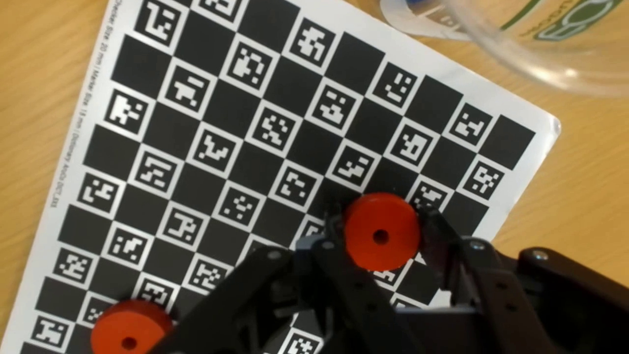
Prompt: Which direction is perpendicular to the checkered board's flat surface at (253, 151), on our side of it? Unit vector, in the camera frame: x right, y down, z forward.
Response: x=0.05, y=0.26, z=-0.96

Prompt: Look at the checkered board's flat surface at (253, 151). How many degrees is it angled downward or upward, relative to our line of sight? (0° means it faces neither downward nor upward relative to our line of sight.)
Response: Downward by 11 deg.

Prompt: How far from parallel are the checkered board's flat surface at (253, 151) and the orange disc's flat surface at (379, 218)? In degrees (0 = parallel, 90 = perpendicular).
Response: 4 deg.

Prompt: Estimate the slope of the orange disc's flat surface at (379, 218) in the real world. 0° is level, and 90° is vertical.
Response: 4 deg.

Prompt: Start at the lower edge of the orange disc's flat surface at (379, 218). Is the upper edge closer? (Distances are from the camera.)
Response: Yes.

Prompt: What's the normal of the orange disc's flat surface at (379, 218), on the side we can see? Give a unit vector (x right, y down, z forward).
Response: x=0.03, y=0.19, z=-0.98

